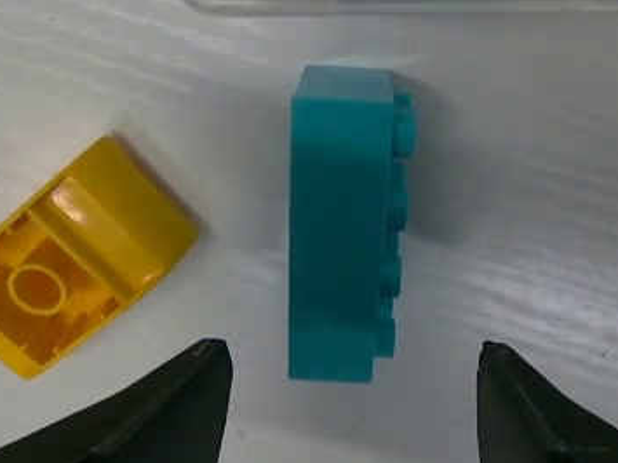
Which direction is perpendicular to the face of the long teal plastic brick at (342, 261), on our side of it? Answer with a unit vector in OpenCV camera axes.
(-0.09, 0.40, -0.91)
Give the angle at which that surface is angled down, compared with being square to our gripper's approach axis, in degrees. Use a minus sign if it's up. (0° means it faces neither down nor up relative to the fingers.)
-23
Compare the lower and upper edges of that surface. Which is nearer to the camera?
The upper edge.
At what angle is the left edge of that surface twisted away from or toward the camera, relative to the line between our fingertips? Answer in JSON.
{"direction": "none", "degrees": 0}
